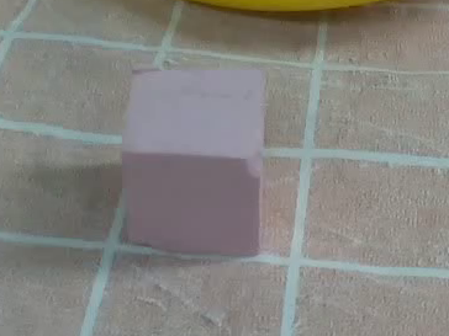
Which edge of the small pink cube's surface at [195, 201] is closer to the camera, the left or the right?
Right.
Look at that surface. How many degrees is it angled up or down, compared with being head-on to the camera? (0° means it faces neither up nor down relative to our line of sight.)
45 deg down.
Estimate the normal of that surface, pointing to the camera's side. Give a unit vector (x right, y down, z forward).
(-0.10, 0.68, -0.73)
